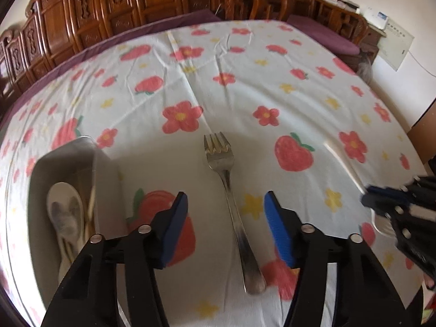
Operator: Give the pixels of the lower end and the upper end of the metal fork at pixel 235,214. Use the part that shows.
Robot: 257,294 and 213,133
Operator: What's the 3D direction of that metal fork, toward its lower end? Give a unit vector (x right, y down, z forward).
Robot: (0.22, 0.89, -0.41)
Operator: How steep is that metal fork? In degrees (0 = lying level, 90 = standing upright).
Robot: 2°
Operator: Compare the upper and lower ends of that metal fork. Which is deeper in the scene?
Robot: the upper end
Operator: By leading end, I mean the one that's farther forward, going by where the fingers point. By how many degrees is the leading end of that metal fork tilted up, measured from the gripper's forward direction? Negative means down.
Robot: 46
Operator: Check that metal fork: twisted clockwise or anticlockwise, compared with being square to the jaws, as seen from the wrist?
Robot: anticlockwise
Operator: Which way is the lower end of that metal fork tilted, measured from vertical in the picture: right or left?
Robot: right
